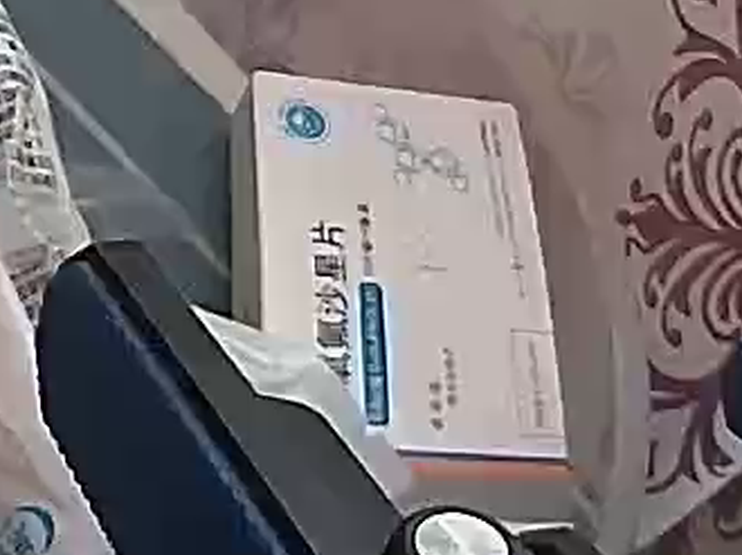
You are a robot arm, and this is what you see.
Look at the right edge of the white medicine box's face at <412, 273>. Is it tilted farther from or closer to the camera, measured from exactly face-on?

Farther from the camera.

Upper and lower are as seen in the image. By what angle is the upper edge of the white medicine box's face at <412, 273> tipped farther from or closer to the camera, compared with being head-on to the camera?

33° farther from the camera.

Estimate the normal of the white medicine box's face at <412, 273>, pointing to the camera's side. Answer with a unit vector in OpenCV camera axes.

x=0.37, y=-0.49, z=-0.79

